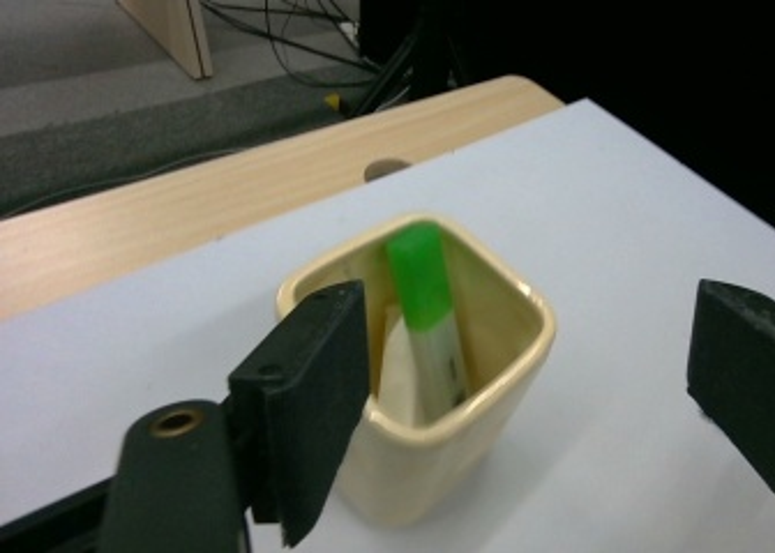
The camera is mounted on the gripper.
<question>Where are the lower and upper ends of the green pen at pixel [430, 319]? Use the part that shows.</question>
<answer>[451, 417] and [410, 223]</answer>
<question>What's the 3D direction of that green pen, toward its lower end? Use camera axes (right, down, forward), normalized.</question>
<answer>[0.21, 0.92, 0.33]</answer>
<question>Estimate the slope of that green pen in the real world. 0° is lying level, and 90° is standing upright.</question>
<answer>56°</answer>
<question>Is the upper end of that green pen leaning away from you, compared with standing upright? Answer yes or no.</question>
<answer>yes</answer>
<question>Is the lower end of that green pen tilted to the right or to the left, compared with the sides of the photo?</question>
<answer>right</answer>
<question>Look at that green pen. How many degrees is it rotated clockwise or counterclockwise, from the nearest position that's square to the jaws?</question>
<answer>CCW by 8°</answer>
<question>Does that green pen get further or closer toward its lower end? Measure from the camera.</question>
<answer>further</answer>
